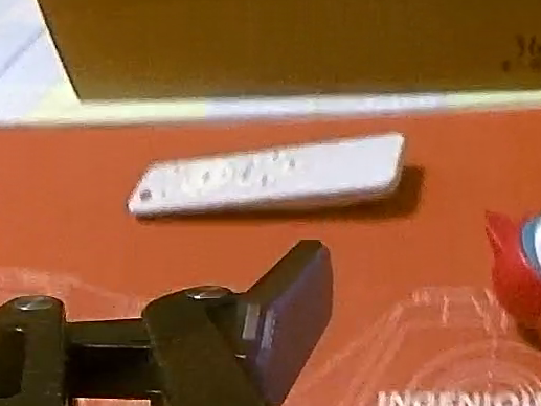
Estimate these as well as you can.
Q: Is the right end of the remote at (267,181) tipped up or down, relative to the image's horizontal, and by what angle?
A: Up by 6°.
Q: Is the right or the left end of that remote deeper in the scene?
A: Left.
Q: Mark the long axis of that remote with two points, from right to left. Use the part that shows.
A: (408,165) and (126,195)
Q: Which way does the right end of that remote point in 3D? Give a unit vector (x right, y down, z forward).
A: [0.89, -0.09, -0.44]
